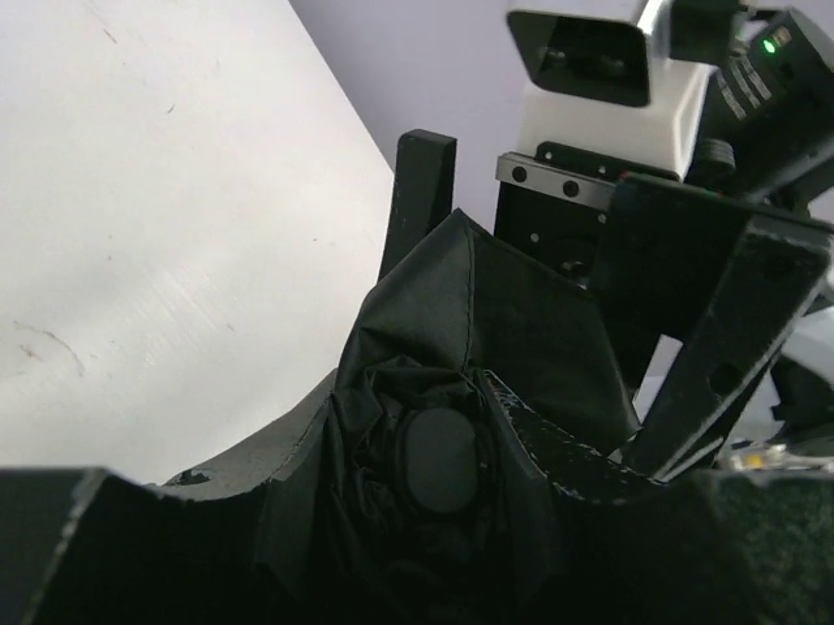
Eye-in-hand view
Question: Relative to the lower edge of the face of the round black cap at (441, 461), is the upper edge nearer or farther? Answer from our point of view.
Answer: Farther

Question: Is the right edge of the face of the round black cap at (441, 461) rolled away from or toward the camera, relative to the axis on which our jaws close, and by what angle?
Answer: Away by 7 deg

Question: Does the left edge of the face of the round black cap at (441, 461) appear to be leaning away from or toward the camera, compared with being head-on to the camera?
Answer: Toward

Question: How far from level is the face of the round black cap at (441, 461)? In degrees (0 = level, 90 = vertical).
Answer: 45 deg

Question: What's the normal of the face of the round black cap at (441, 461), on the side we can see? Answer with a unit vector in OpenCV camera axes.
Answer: [0.11, -0.54, -0.84]

